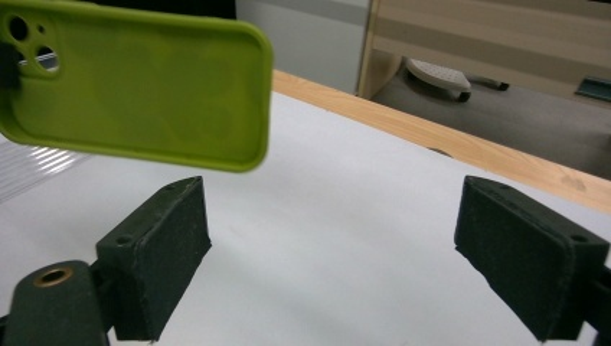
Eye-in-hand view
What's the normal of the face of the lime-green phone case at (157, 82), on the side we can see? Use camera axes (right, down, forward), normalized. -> [-0.13, 0.37, -0.92]
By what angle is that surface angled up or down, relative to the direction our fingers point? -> Down by 4 degrees.
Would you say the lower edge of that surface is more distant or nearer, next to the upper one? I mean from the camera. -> More distant.
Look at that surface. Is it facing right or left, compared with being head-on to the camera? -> Left.
